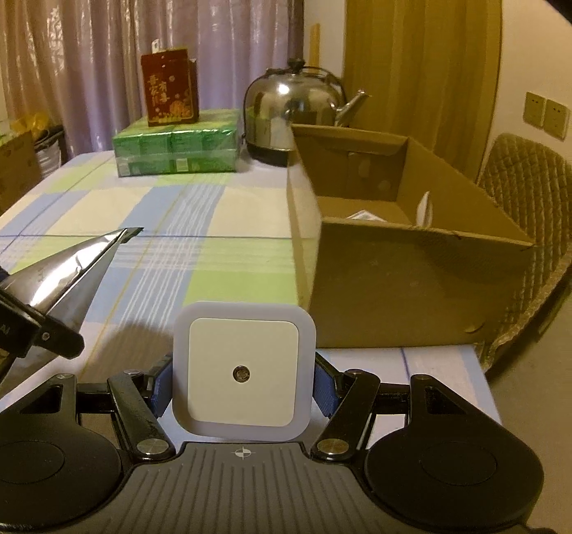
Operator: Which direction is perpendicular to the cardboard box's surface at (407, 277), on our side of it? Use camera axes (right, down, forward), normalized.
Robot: (0.03, 0.60, -0.80)
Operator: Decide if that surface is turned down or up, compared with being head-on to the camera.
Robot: down
